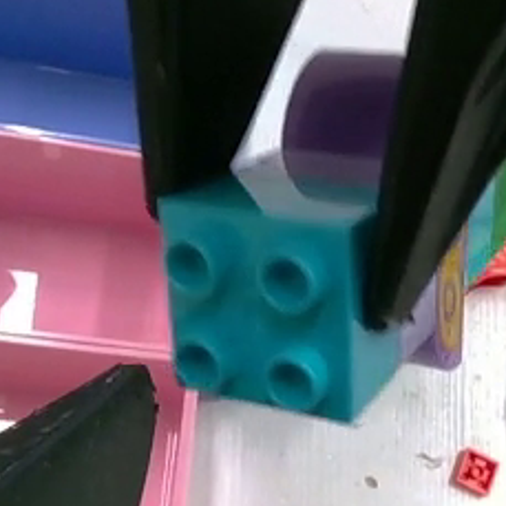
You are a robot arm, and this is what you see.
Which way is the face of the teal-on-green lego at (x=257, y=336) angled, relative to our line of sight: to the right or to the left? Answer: Left.
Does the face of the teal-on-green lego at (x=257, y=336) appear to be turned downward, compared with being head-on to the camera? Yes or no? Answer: Yes.
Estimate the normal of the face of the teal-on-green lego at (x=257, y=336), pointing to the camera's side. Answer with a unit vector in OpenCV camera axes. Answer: [-0.46, 0.29, -0.84]
